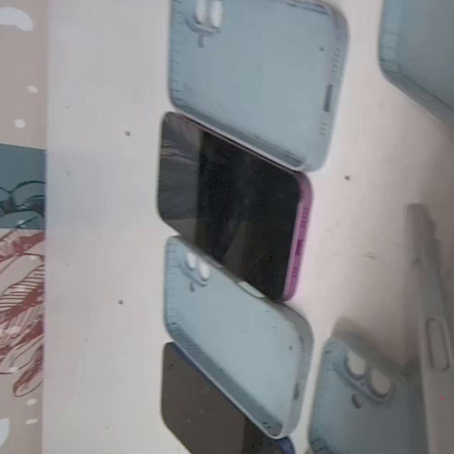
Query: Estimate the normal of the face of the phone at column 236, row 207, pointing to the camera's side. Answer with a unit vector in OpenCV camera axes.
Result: (-0.86, 0.04, -0.51)
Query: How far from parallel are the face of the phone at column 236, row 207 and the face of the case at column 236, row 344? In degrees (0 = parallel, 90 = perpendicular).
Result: 1°
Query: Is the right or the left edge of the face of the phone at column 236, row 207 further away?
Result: the left edge
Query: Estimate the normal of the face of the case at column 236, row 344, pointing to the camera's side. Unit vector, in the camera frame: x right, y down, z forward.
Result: (-0.87, 0.04, -0.49)
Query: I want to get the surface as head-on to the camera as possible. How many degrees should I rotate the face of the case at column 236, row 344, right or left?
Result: turn it 61° right
